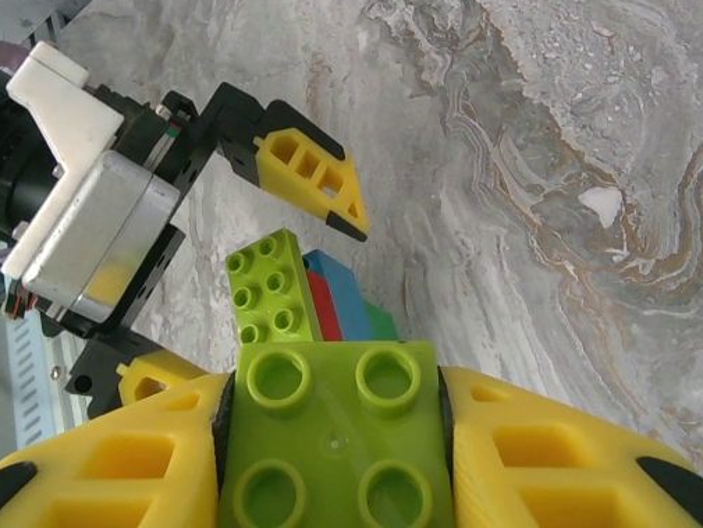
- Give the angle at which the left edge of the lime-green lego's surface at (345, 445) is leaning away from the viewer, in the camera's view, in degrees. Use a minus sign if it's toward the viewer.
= 3
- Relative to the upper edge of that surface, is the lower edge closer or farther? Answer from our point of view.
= Closer
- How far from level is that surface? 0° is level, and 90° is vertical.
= 27 degrees
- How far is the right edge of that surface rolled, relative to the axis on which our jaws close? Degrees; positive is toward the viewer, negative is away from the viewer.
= 4
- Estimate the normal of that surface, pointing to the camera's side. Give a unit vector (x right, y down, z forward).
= x=-0.05, y=-0.53, z=-0.85
